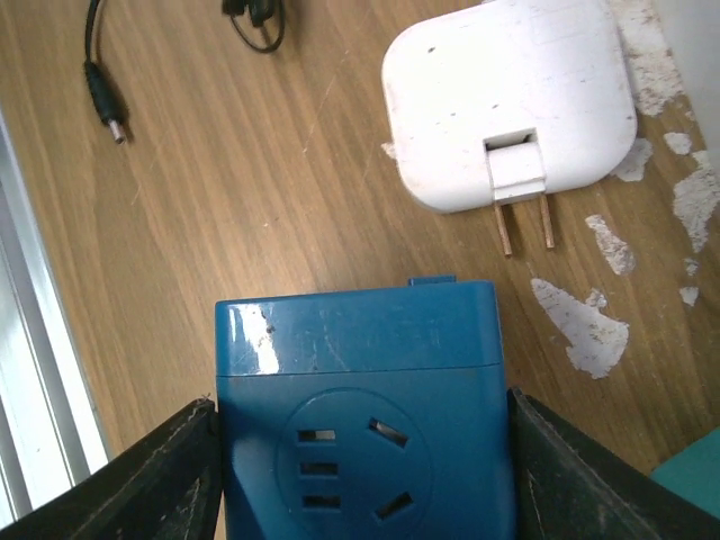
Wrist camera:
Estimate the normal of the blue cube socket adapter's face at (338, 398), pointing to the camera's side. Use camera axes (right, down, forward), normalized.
(-0.13, -0.13, -0.98)

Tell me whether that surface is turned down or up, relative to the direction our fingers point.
Up

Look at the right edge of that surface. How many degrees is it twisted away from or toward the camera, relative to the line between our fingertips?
Toward the camera by 7 degrees

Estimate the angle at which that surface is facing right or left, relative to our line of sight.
Left by 11 degrees

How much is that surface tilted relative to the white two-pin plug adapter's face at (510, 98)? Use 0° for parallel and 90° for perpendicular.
8 degrees

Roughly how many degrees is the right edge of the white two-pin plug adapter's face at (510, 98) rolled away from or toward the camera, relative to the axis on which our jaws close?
Toward the camera by 11 degrees

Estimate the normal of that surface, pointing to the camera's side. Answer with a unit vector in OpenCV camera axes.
(-0.21, 0.00, -0.98)

